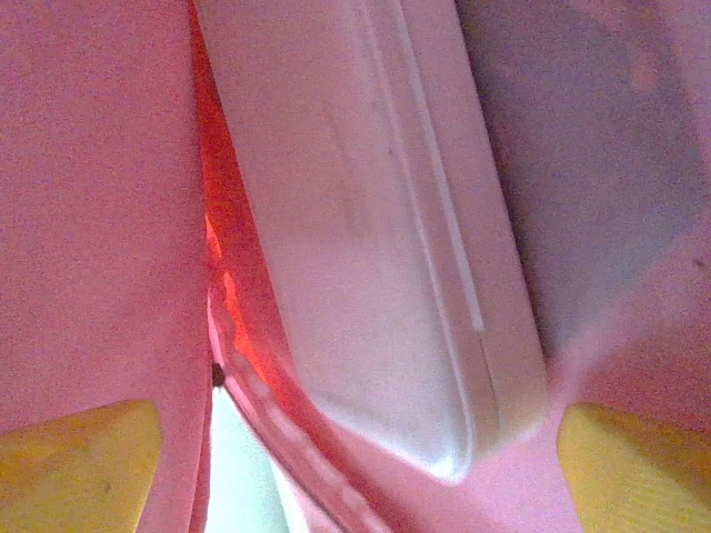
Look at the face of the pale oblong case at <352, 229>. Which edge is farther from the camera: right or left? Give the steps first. Normal (right, down, forward): (-0.83, 0.23, -0.51)
Result: The left edge
